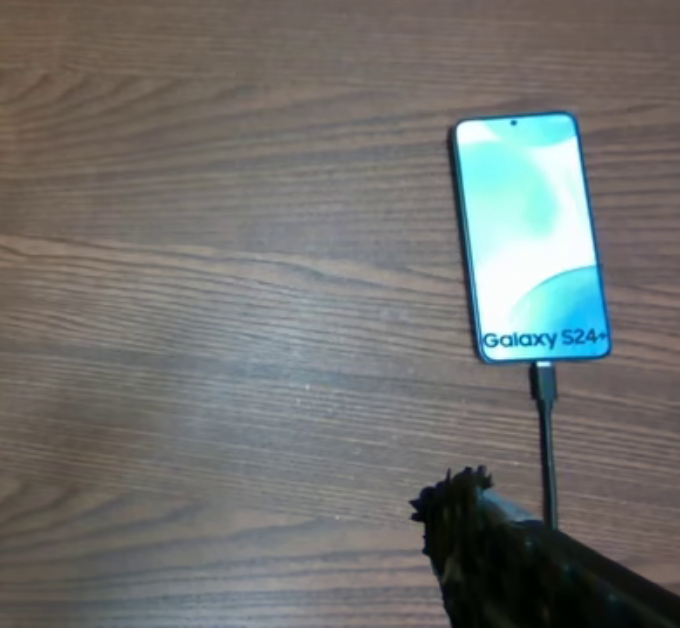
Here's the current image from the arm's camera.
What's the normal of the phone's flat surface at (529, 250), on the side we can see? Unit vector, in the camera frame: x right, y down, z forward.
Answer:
(0.24, -0.14, -0.96)
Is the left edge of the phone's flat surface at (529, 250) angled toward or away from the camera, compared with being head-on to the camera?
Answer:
toward
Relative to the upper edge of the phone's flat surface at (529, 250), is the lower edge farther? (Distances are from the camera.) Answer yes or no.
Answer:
no
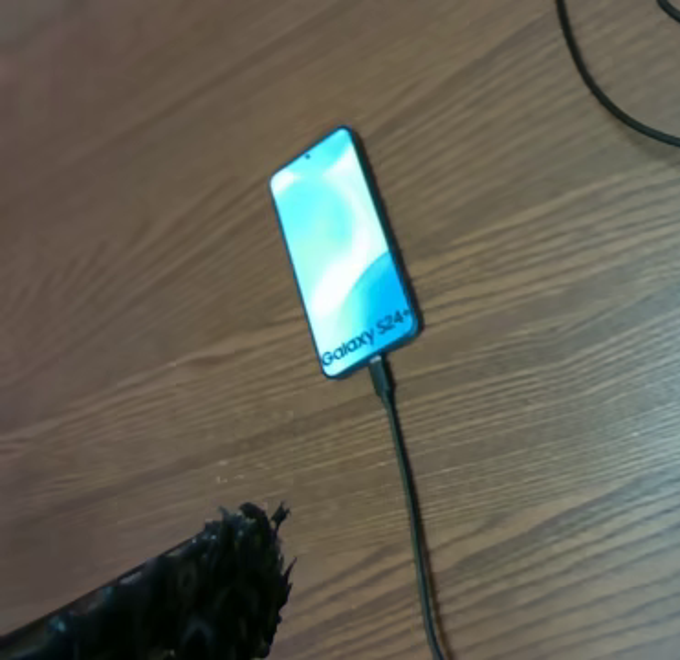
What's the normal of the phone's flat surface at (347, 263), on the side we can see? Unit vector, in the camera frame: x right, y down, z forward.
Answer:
(-0.66, -0.14, -0.74)
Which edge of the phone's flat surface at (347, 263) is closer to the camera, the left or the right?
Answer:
the right edge
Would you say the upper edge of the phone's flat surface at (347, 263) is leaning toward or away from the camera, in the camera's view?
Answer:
away
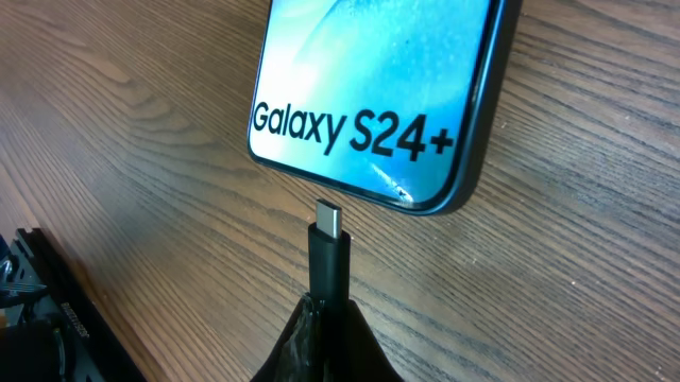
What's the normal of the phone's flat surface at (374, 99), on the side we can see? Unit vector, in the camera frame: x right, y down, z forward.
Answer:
(-0.69, -0.06, -0.72)
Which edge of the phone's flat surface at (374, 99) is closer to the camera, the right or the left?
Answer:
the right edge
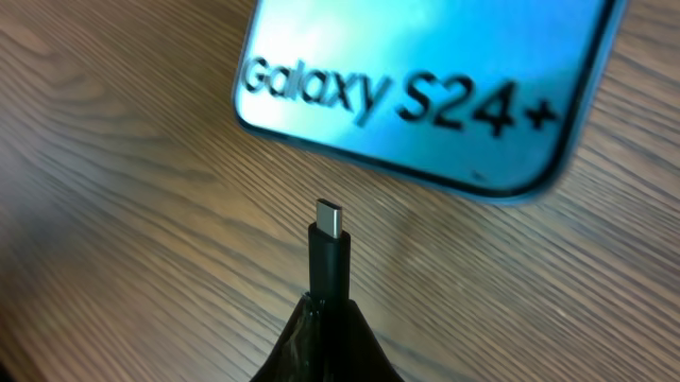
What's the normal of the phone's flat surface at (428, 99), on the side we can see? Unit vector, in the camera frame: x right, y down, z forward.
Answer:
(-0.55, -0.06, -0.83)
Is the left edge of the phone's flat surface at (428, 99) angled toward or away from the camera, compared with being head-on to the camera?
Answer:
away
